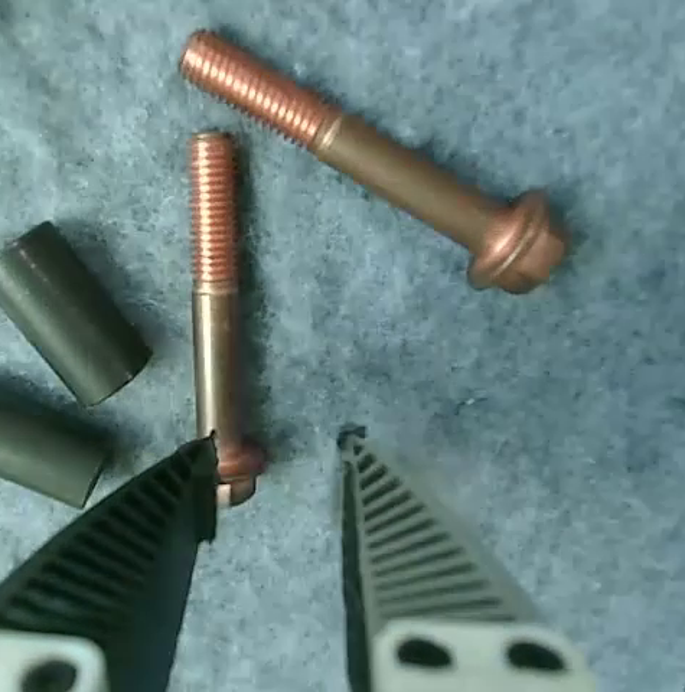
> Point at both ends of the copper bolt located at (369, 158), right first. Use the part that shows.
(554, 269) and (186, 47)
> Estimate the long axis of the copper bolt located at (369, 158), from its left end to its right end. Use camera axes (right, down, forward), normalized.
(0.85, 0.50, 0.18)
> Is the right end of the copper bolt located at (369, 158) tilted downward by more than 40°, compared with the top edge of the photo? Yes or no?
No
